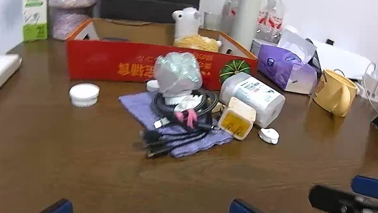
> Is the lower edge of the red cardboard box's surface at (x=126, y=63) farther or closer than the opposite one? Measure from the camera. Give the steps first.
Normal (right, down, forward): (0.18, 0.54, -0.82)
Result: farther
